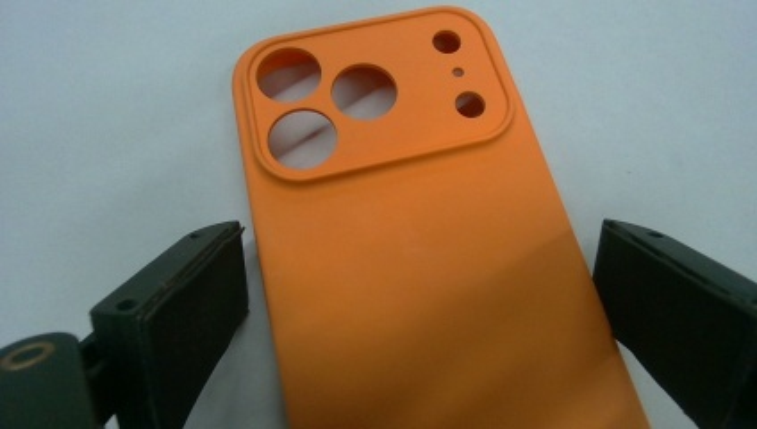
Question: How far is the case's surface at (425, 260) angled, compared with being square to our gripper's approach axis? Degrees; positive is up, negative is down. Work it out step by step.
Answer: Normal (right, down, forward): (0.02, -0.25, -0.97)
Fingers: (0.00, -0.30, 0.95)
Result: 32

